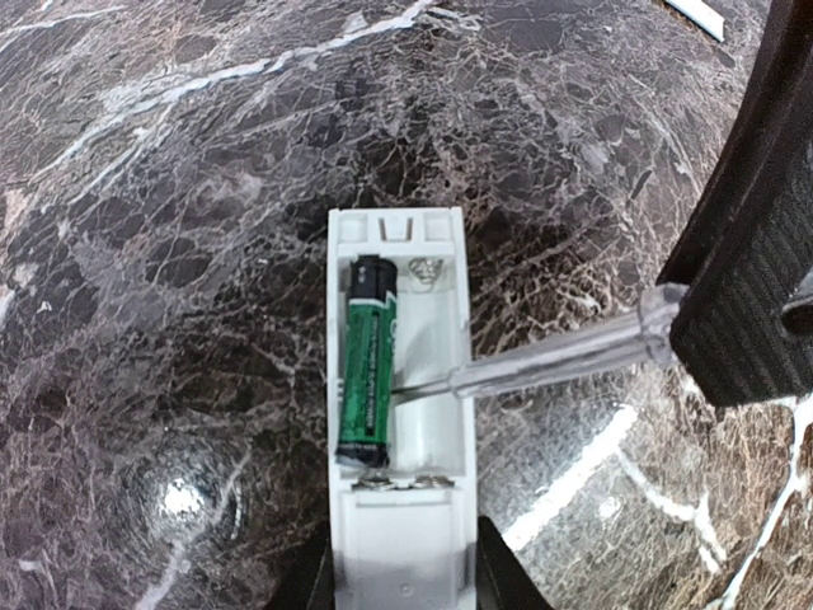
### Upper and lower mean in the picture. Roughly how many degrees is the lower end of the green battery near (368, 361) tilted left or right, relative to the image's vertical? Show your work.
Ends: lower (362, 467); upper (375, 256)
Result: 3 degrees left

